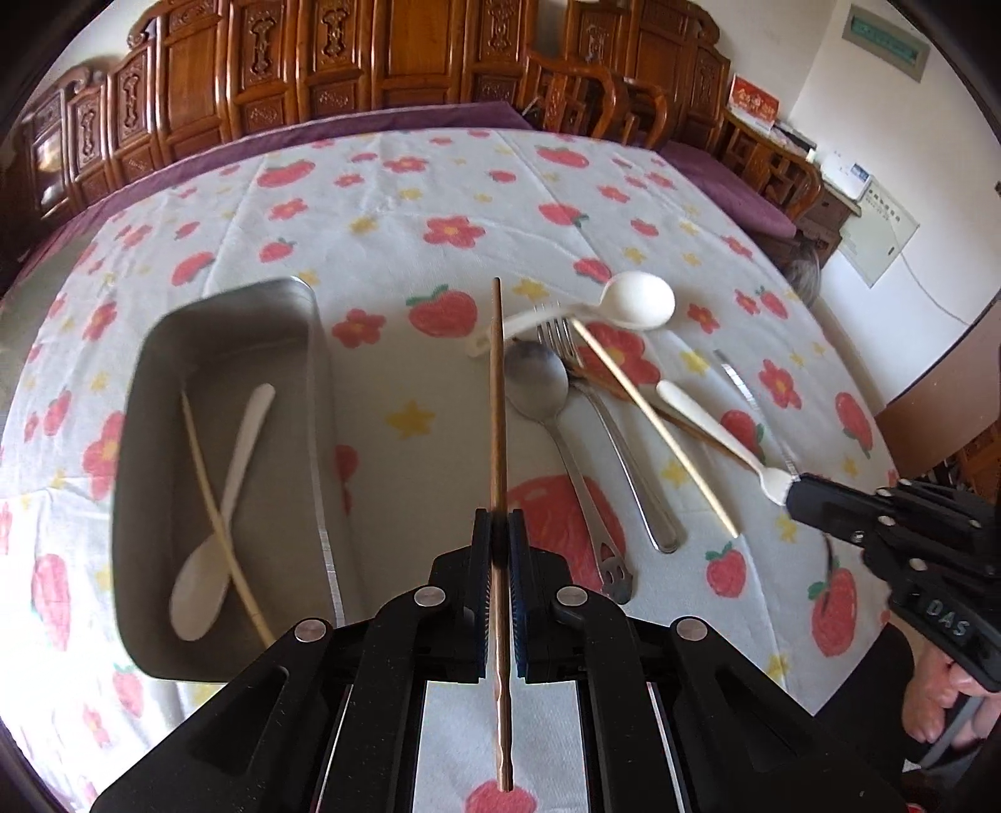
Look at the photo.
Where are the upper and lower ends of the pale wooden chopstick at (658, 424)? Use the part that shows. (569, 316) and (736, 537)
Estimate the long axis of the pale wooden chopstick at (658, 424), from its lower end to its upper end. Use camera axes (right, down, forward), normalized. [-0.56, -0.77, 0.30]
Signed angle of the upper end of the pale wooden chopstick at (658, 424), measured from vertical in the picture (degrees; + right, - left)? -37
